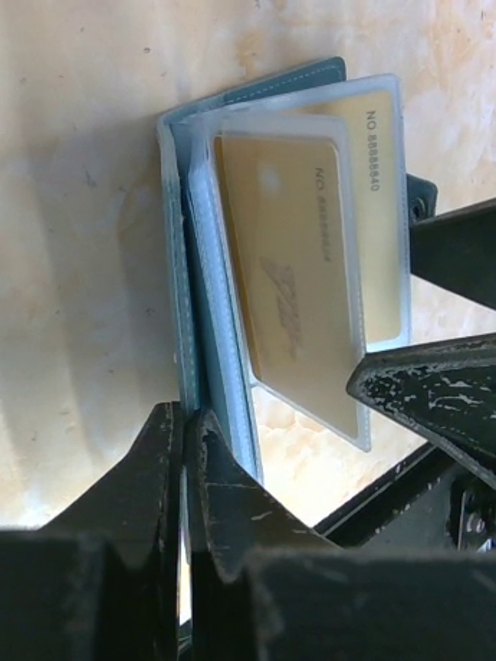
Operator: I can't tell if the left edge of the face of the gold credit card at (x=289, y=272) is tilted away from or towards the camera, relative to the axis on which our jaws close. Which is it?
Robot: away from the camera
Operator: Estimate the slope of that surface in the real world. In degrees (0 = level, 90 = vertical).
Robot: 85 degrees
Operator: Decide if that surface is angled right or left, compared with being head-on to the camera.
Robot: left
